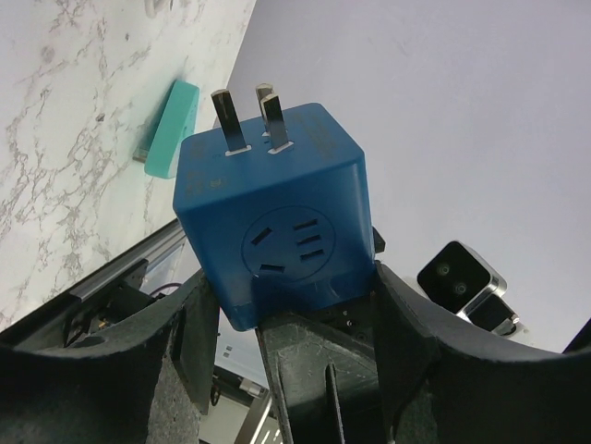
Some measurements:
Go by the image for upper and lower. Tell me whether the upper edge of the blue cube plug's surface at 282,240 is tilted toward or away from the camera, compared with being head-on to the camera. Toward
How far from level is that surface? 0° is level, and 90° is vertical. 67°
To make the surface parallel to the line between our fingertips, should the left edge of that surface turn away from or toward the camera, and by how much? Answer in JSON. {"turn": "away", "degrees": 12}
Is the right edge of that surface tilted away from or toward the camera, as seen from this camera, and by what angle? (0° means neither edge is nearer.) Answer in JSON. {"direction": "away", "degrees": 12}
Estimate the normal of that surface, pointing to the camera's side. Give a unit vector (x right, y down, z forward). [0.20, 0.52, -0.83]
